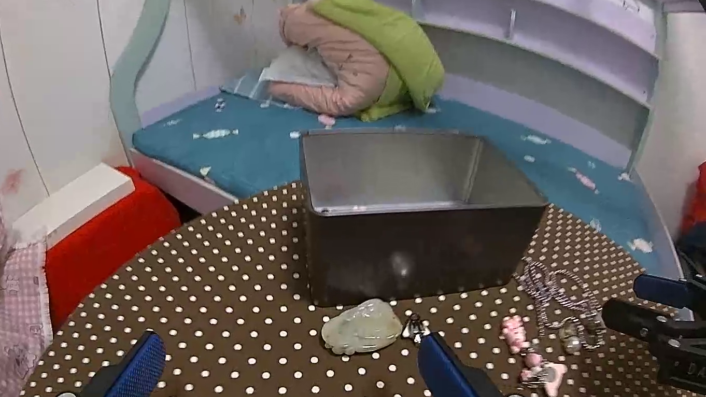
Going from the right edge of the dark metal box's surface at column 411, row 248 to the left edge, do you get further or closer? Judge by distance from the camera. Closer.
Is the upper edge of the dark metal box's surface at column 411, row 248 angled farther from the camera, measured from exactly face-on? No.
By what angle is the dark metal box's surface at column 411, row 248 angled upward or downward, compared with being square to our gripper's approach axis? Down by 28 degrees.
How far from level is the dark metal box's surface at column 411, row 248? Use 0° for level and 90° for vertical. 90 degrees.
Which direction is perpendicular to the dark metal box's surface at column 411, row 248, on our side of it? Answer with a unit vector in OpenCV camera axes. x=0.18, y=0.57, z=-0.80
